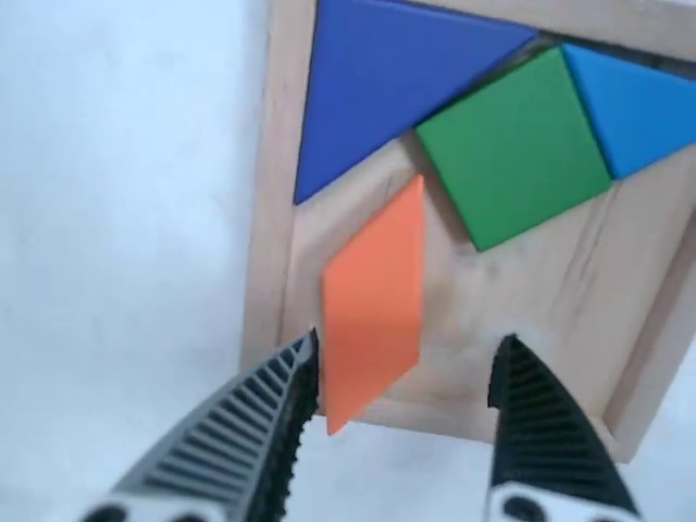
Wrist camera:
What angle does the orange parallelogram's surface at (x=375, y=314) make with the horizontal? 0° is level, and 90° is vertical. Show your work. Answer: Normal (right, down, forward): x=-0.04, y=0.31, z=-0.95
Up: x=-0.03, y=0.38, z=-0.92
Result: 4 deg
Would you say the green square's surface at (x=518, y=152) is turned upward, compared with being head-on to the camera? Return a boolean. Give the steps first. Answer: Normal (right, down, forward): x=-0.04, y=0.41, z=-0.91
Result: false
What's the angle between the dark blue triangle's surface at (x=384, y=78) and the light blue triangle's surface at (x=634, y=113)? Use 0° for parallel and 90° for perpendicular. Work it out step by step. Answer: Normal (right, down, forward): x=-0.06, y=0.38, z=-0.92
Other normal: x=-0.06, y=0.39, z=-0.92
Result: 0 deg
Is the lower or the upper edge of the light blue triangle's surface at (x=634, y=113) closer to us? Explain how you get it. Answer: Normal (right, down, forward): x=-0.06, y=0.39, z=-0.92
Result: the upper edge
